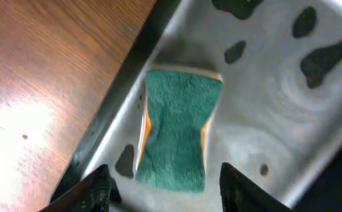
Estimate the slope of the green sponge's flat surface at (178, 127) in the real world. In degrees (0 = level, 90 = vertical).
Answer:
2°
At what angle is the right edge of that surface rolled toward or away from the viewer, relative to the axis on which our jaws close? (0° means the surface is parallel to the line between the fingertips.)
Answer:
toward the viewer by 5°
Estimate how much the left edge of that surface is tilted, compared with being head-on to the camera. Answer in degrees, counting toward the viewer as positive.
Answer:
-1
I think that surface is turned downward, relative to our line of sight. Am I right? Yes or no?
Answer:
yes
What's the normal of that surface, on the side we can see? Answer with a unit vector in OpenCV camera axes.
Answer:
x=-0.06, y=0.10, z=-0.99
